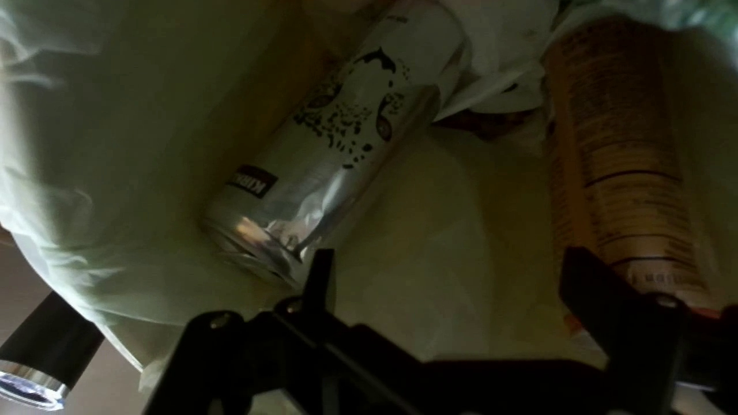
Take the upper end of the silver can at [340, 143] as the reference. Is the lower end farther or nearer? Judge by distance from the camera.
Nearer.
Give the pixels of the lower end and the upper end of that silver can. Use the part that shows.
[233, 262] and [452, 17]
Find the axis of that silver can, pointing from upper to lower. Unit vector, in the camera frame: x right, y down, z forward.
[-0.59, 0.74, -0.33]
